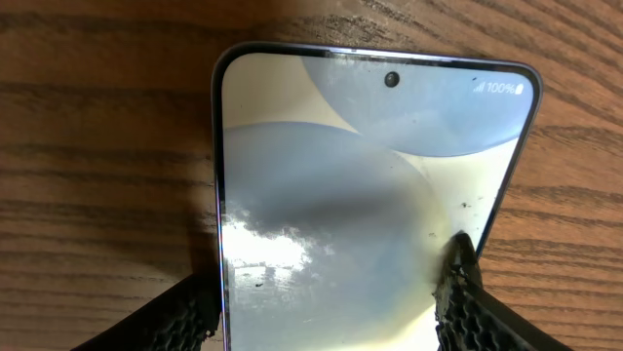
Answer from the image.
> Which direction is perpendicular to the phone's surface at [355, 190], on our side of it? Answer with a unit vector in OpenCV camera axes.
x=0.13, y=0.40, z=-0.91
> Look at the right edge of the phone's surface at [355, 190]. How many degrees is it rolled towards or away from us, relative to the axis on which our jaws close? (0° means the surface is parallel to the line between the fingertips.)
away by 8 degrees
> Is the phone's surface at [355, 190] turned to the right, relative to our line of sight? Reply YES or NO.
YES
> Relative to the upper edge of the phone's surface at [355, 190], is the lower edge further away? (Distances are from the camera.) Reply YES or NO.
YES
